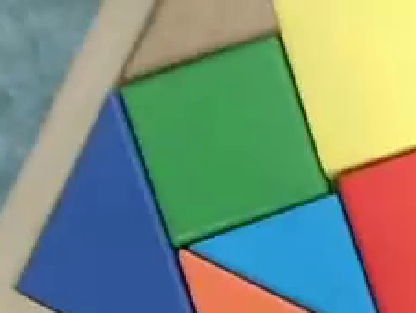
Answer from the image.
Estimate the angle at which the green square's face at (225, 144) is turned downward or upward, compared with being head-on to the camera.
18 degrees up.

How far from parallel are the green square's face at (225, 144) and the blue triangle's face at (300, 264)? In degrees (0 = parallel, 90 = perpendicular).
1 degree.

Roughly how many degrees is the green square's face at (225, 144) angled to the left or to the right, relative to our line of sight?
18 degrees left.

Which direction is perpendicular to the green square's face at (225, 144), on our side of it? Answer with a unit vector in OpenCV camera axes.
[-0.32, -0.29, -0.90]

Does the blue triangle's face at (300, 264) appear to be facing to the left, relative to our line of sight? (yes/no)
Yes.

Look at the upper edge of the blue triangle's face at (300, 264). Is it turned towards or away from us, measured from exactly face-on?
Away.

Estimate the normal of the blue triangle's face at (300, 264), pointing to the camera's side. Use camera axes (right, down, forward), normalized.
[-0.32, -0.26, -0.91]

